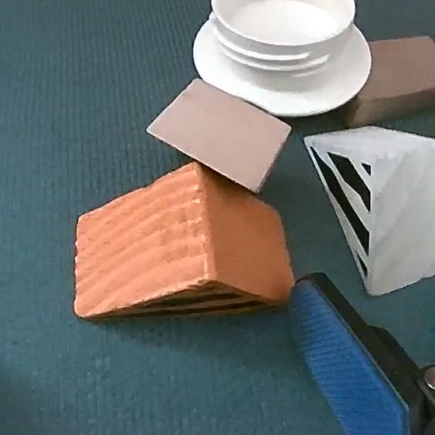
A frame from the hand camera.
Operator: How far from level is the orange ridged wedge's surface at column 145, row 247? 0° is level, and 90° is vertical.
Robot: 43°
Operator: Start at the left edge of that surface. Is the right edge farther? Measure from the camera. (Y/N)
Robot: N
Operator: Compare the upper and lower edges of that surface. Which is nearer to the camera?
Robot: the lower edge
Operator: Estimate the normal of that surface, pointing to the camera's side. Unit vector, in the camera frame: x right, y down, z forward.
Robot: x=-0.53, y=-0.36, z=-0.77
